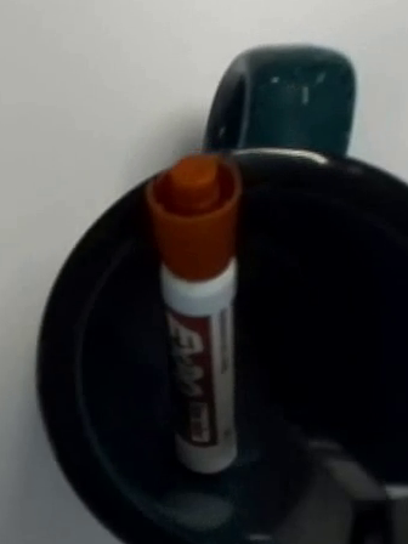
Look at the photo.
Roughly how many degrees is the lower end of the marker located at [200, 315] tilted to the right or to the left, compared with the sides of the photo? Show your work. Ends: lower [207, 473]; upper [193, 155]
Result: To the right by 2 deg
